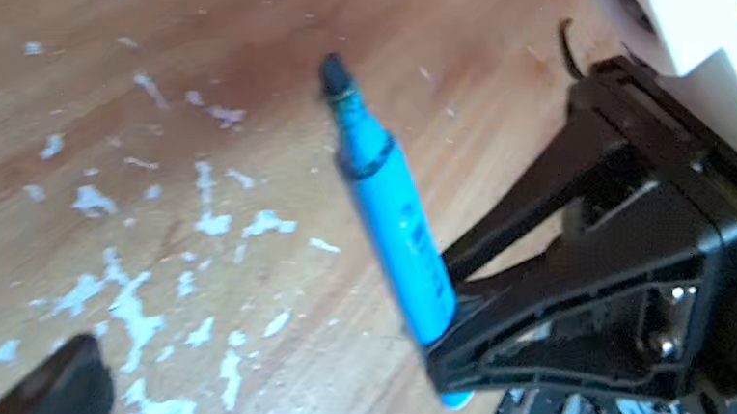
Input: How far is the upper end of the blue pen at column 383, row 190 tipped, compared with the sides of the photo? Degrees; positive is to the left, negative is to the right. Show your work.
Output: Ends: upper column 327, row 56; lower column 444, row 336
Result: 23
